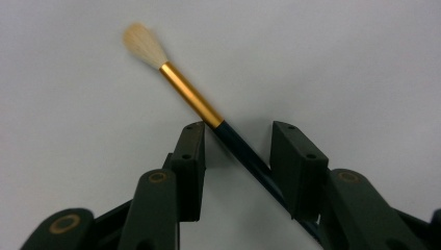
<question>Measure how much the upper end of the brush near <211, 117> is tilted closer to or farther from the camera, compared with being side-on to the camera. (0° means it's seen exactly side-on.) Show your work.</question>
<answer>Ends: upper <128, 27>; lower <289, 203>
Axis, lower to upper (right, down, forward): x=-0.67, y=-0.73, z=-0.11
Result: 4° closer</answer>
